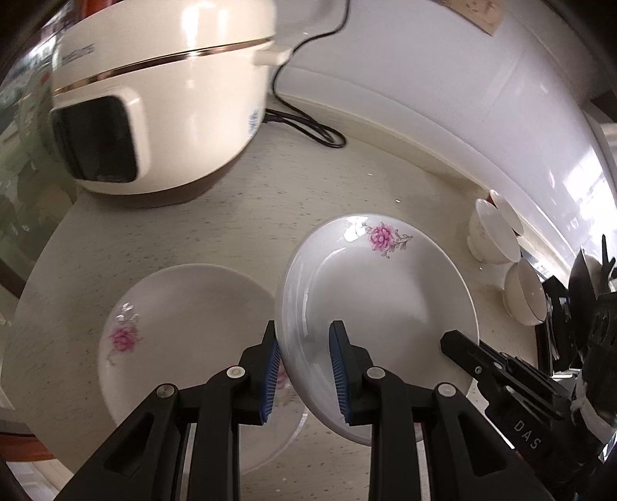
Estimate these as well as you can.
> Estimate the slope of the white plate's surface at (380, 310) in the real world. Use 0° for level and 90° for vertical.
9 degrees.
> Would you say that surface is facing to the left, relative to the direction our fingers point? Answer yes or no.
No.
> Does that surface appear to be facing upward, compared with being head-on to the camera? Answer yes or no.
Yes.
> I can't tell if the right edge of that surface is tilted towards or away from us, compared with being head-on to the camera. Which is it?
Away.
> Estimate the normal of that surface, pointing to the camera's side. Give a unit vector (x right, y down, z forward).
[0.21, -0.41, -0.89]
